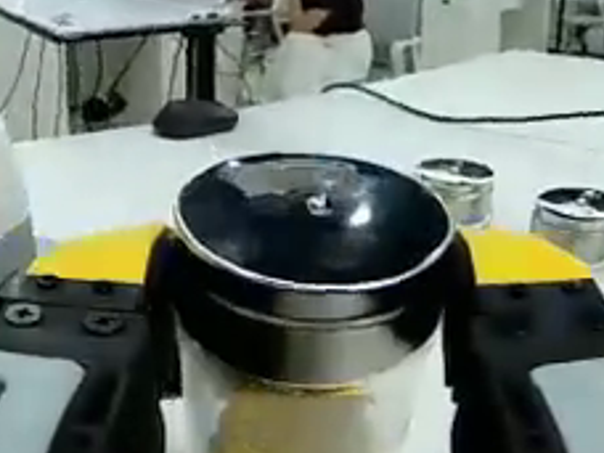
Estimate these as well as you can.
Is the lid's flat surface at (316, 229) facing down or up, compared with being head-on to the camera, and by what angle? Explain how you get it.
Normal (right, down, forward): x=0.08, y=-0.81, z=-0.58
Result: 54 degrees up
